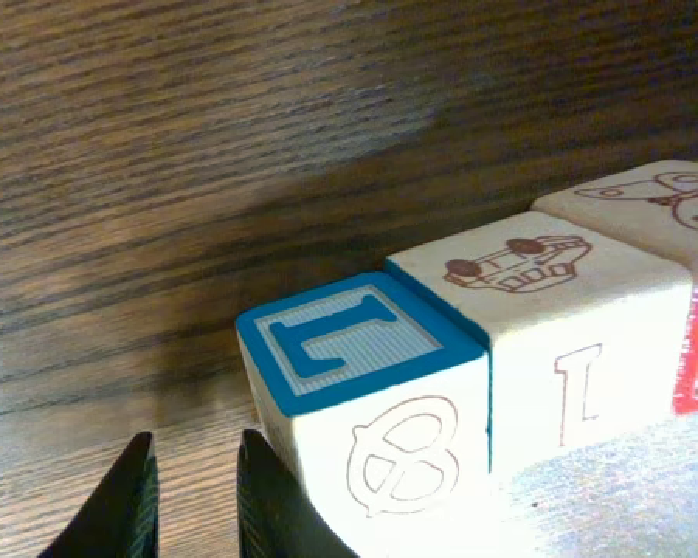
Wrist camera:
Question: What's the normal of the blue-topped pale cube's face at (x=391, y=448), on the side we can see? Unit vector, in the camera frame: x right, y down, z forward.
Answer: (0.43, 0.37, -0.83)

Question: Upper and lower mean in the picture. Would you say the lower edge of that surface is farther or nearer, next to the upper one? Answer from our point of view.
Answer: farther

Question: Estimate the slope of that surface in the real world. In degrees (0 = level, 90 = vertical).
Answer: 1 deg

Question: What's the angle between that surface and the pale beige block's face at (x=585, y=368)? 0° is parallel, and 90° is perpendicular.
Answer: 0 deg

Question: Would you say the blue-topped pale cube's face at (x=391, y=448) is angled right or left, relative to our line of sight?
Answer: right

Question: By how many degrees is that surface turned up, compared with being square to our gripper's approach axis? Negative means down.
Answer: 4

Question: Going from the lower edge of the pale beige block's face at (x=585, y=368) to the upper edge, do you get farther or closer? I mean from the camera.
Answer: closer

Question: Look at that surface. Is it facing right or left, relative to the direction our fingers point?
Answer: right

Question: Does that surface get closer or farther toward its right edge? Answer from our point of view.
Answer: farther

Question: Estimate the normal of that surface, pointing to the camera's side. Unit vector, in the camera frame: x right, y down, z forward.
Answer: (0.42, 0.37, -0.83)

